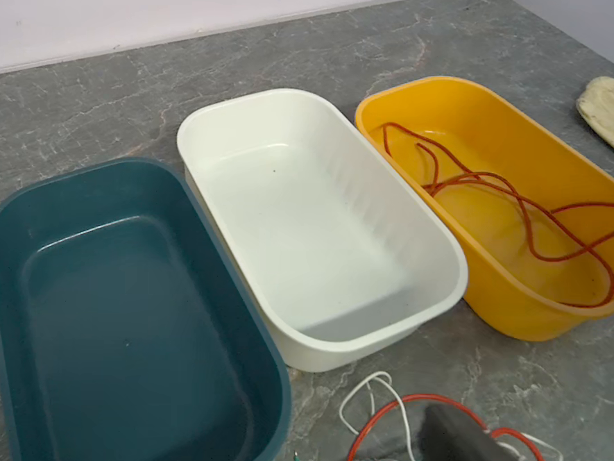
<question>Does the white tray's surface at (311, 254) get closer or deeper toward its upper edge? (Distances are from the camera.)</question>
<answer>Deeper.</answer>
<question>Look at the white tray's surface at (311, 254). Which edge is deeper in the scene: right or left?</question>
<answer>The right edge.</answer>
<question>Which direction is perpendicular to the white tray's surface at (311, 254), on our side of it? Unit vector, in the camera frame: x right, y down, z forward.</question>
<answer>(0.21, -0.61, -0.76)</answer>
